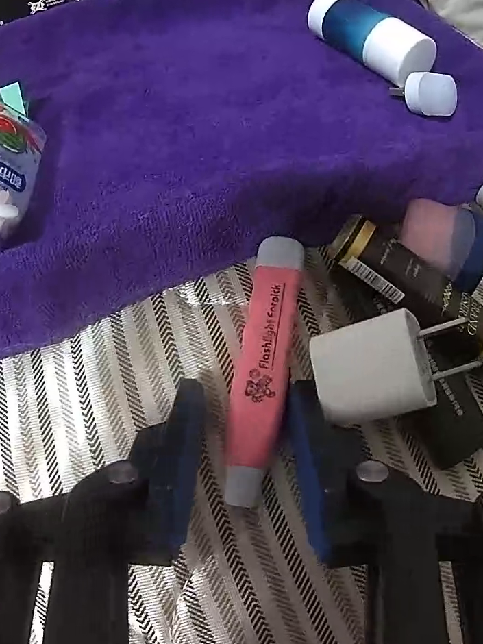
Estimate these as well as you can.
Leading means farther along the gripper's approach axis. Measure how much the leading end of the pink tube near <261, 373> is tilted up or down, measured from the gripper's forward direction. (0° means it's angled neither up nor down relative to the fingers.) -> 50° up
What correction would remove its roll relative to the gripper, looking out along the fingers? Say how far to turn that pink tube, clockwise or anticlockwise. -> turn it 14° anticlockwise
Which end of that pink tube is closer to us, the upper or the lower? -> the lower end
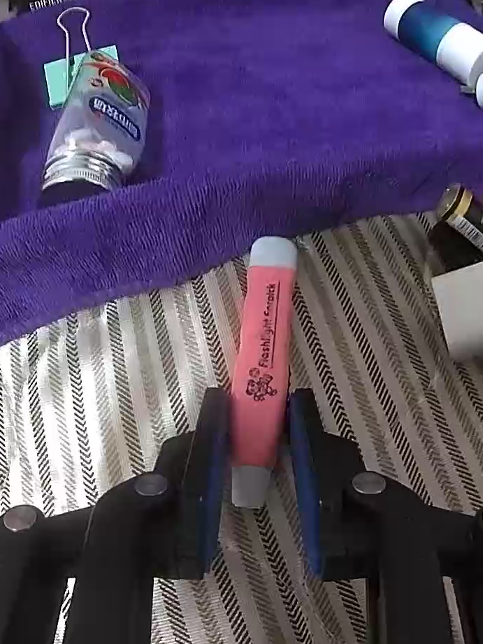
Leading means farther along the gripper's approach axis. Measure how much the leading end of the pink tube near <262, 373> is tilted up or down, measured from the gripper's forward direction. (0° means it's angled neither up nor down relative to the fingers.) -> 44° up
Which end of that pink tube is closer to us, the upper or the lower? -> the lower end
